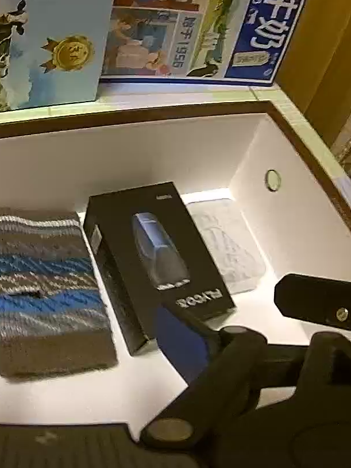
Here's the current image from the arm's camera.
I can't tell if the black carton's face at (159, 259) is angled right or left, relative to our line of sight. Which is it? Right
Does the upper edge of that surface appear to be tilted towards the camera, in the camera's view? No
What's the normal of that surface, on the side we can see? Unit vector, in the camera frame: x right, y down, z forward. (0.28, -0.55, -0.79)
